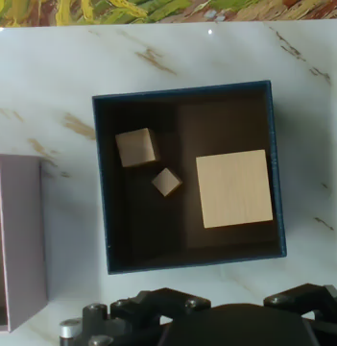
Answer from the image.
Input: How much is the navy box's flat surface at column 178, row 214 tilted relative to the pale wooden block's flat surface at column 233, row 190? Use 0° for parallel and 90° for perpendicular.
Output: 3 degrees
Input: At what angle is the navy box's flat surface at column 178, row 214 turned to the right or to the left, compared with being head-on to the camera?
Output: 7 degrees left
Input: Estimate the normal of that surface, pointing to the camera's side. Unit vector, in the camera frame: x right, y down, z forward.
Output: [-0.15, 0.02, -0.99]
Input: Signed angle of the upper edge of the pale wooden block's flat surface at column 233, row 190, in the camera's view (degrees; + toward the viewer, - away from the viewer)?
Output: 5
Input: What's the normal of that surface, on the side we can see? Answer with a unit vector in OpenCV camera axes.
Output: [-0.19, 0.04, -0.98]
